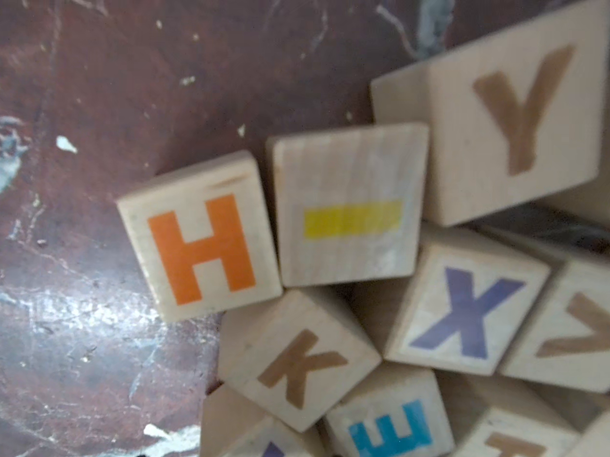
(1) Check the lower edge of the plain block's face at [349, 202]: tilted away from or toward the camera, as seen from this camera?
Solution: Away from the camera
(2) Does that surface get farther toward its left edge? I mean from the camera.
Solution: Nope
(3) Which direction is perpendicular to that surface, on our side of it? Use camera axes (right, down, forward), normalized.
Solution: [0.18, 0.25, -0.95]
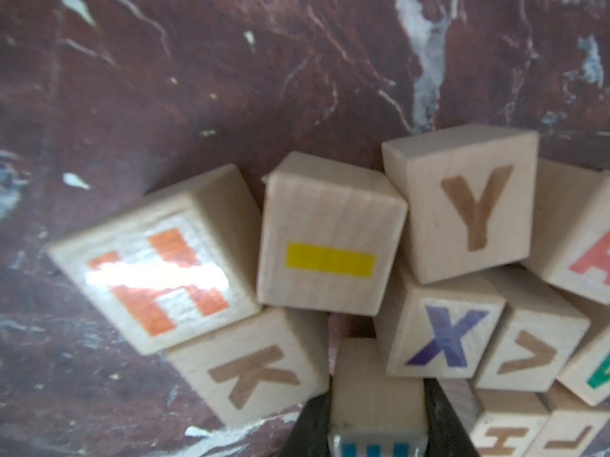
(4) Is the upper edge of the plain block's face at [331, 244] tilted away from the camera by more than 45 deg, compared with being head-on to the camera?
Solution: Nope
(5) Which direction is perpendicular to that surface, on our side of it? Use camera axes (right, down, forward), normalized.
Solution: [-0.08, 0.34, -0.94]
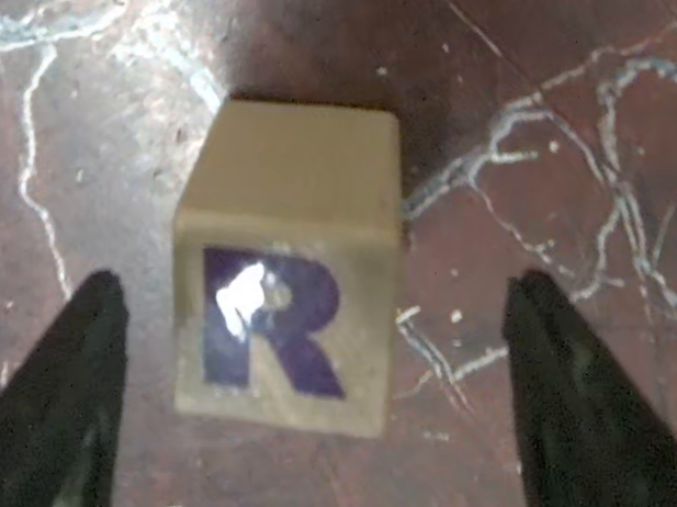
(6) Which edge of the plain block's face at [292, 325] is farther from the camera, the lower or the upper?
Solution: The lower edge
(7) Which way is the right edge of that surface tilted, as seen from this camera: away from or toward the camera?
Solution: Toward the camera
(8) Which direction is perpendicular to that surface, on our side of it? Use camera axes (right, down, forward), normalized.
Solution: [-0.07, 0.61, -0.79]
